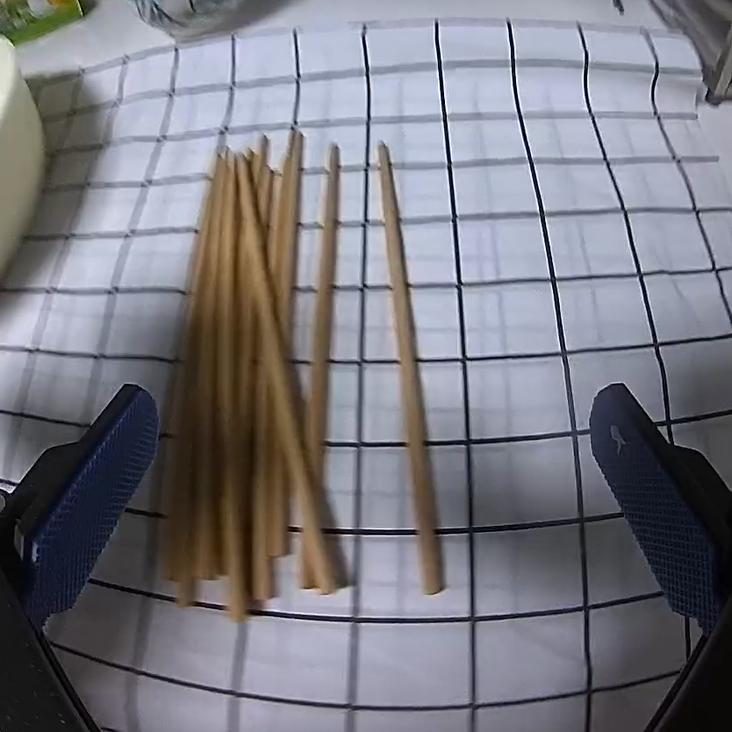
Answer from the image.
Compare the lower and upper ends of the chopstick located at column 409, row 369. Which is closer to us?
the lower end
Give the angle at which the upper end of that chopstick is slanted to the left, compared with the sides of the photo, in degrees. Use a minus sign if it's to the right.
6
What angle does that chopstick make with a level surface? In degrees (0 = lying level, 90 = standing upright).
1°
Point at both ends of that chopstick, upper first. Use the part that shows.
column 382, row 143 and column 432, row 593
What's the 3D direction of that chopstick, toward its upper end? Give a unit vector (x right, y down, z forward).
[-0.07, -0.93, 0.36]
